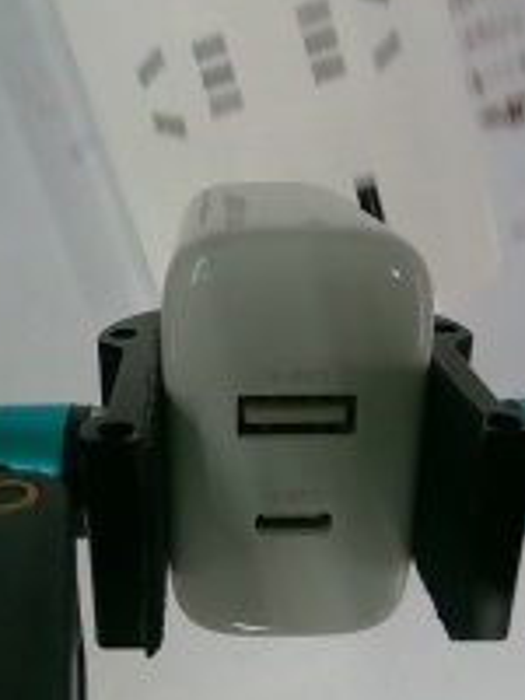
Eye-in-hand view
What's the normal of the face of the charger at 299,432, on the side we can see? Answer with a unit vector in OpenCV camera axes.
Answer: [0.08, 0.25, -0.97]
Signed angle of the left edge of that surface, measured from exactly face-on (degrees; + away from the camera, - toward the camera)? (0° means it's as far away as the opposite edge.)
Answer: -8
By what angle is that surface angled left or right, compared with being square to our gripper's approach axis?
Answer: 0 degrees
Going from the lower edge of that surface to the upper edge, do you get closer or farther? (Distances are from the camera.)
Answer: closer
